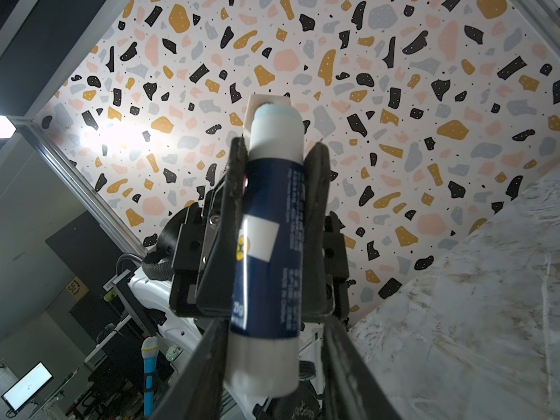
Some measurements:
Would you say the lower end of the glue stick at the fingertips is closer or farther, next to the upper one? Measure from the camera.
Closer.
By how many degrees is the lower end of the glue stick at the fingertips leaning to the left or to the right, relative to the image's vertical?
To the left by 5 degrees.
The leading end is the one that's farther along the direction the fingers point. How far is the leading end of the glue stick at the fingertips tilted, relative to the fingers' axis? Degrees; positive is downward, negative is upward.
-45
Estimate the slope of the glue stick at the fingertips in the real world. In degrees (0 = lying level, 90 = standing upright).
39 degrees.
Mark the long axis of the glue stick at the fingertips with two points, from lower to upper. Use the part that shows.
(256, 396) and (284, 103)
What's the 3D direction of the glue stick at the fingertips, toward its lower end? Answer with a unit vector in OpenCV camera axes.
x=-0.09, y=0.97, z=-0.21
